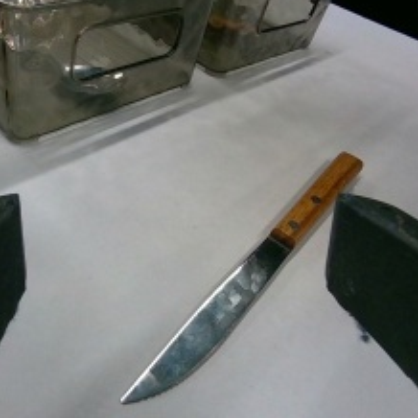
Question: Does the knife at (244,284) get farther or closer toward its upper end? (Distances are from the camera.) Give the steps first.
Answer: Ends: upper (354,156); lower (132,413)
Axis, lower to upper (right, down, forward): x=0.58, y=-0.52, z=0.63
Result: farther

